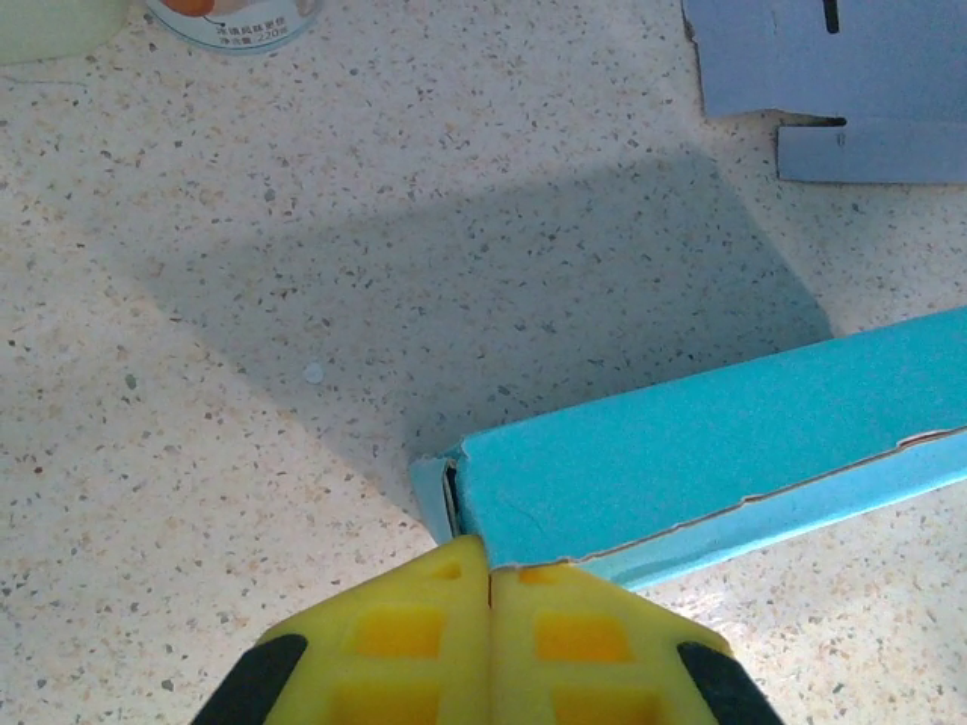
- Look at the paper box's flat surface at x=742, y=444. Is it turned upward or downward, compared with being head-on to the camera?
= Upward
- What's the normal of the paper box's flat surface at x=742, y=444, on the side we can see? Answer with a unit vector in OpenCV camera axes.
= x=0.05, y=-0.74, z=-0.67
